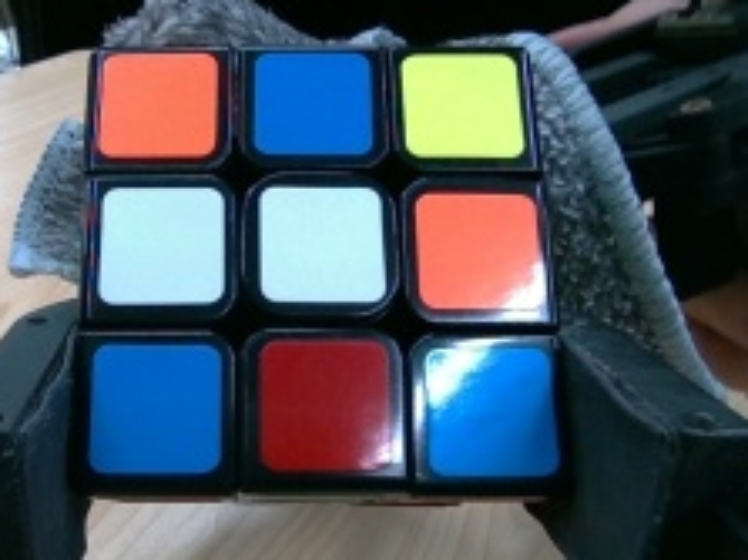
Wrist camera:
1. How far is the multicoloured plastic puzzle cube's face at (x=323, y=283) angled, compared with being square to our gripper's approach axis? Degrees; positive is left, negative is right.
1
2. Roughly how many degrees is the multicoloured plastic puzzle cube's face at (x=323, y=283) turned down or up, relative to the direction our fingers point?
31 deg up
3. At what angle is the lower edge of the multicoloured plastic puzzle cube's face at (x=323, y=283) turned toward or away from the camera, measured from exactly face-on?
18 deg toward
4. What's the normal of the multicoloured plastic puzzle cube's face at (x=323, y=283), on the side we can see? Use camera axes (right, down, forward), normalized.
x=0.17, y=-0.31, z=-0.94
